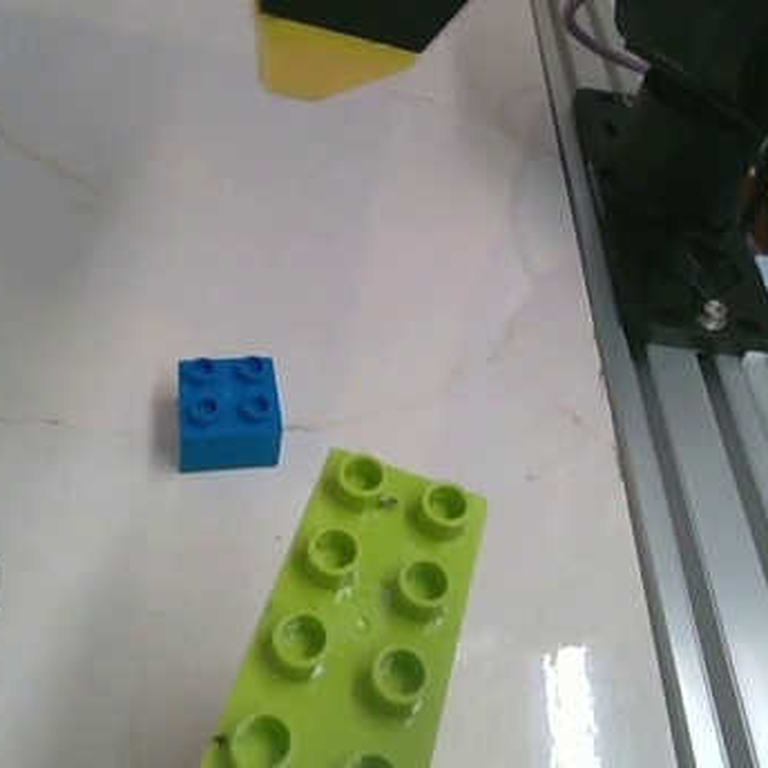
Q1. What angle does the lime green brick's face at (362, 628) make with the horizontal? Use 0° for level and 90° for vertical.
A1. 1 deg

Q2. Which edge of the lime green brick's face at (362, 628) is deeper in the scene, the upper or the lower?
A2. Upper

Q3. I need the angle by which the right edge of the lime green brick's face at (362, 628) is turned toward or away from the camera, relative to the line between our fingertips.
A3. Away by 11 deg

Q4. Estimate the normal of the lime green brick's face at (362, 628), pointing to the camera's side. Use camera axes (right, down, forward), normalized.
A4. x=0.16, y=-0.67, z=-0.73

